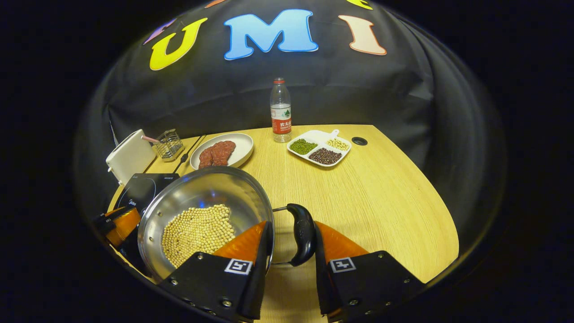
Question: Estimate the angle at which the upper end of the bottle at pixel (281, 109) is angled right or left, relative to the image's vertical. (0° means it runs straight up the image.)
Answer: 3° left

